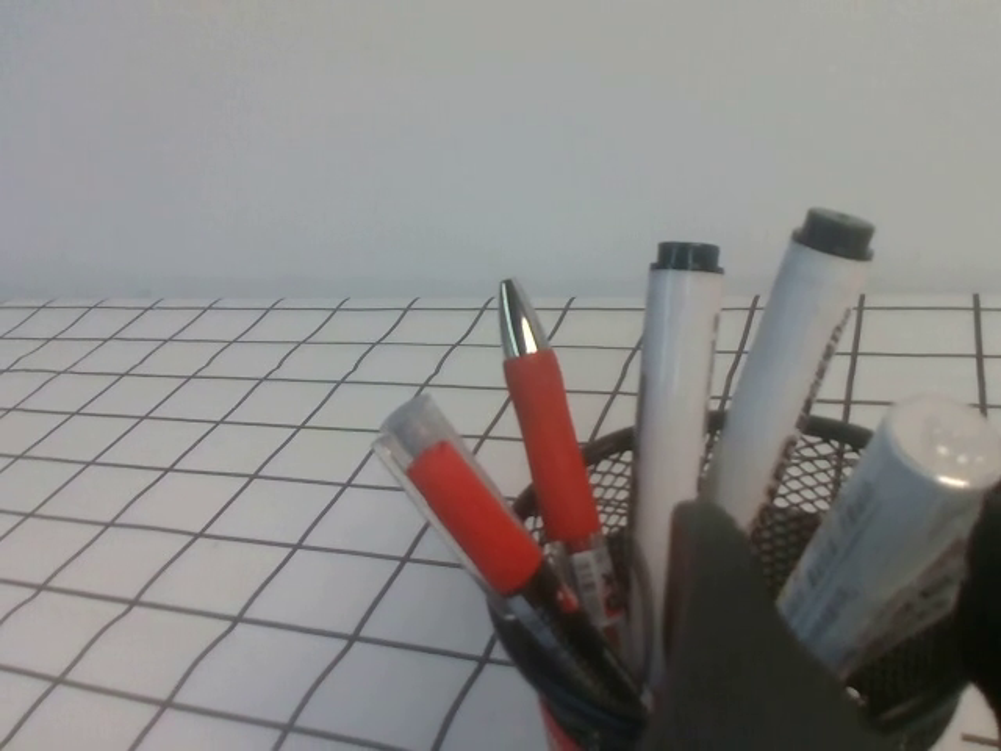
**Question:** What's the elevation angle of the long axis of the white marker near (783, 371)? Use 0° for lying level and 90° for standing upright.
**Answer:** 60 deg

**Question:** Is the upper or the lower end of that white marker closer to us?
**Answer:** the upper end

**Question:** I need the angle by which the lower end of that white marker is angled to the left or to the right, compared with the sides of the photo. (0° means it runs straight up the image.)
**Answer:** to the left by 21 deg

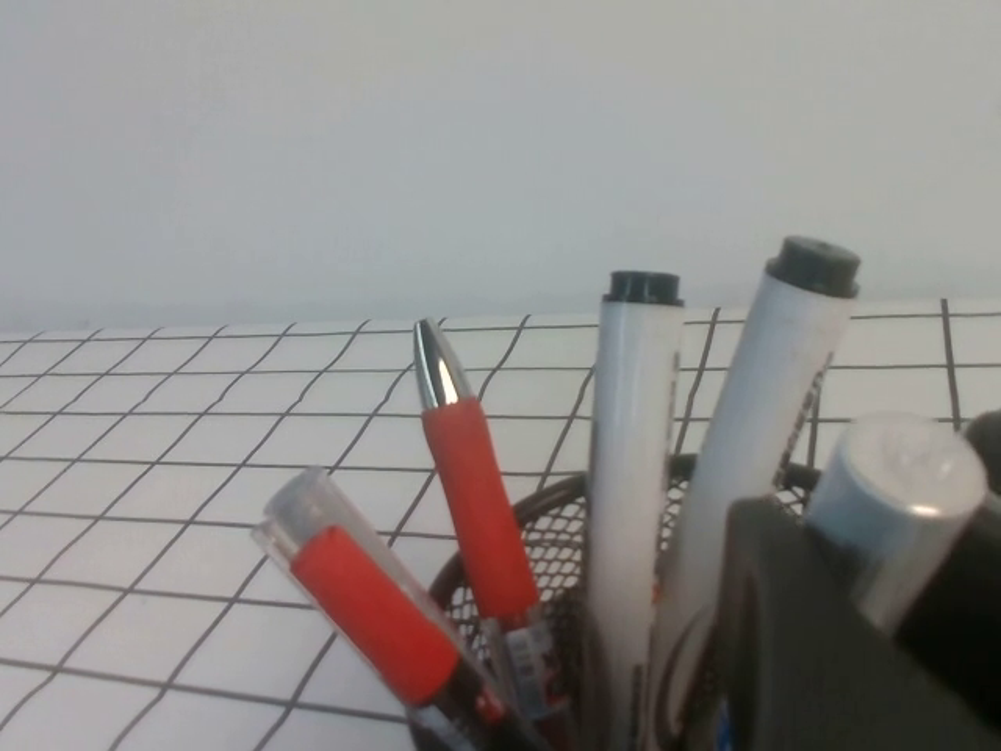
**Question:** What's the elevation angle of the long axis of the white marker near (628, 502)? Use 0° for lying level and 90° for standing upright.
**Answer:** 62 deg

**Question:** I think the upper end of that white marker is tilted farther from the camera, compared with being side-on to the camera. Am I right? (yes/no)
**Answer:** no

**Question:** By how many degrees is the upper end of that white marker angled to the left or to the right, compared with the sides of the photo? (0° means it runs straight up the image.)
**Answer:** to the right by 3 deg

